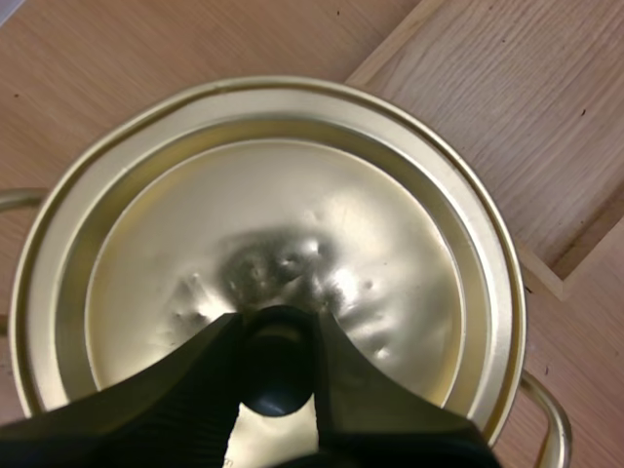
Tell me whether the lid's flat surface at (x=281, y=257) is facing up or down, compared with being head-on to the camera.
down
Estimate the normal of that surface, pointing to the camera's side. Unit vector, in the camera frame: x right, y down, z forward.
[0.03, 0.08, -1.00]
